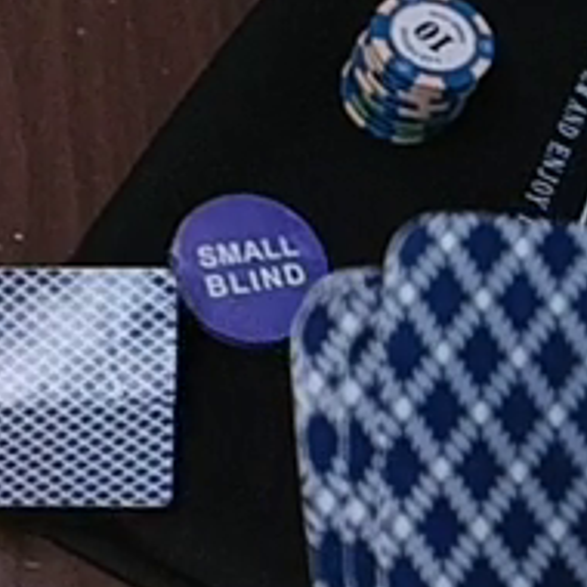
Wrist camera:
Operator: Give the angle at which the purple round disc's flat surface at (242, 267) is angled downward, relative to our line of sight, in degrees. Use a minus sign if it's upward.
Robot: -31
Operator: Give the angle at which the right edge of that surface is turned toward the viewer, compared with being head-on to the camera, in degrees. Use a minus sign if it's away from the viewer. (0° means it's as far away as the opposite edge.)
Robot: -11
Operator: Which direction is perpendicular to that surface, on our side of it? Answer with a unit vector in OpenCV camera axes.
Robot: [0.21, -0.49, -0.85]
